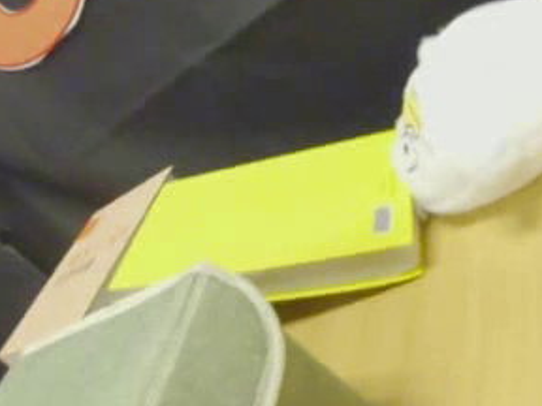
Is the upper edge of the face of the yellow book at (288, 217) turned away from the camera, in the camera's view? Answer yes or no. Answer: Yes.
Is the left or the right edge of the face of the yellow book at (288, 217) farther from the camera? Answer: Left.
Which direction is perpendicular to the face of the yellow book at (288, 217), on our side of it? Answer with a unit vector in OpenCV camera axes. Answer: (-0.44, -0.68, -0.59)
